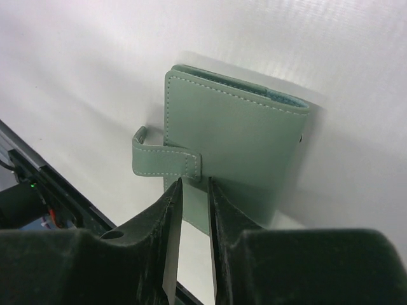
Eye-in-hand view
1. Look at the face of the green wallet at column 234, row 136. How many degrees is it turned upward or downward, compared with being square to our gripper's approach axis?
23° upward
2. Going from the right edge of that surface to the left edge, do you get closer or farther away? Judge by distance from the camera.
Farther away
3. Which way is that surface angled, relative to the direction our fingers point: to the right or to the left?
To the left
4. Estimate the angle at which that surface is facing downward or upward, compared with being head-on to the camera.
22° downward
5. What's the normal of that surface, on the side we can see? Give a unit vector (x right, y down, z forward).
x=-0.49, y=0.40, z=-0.77
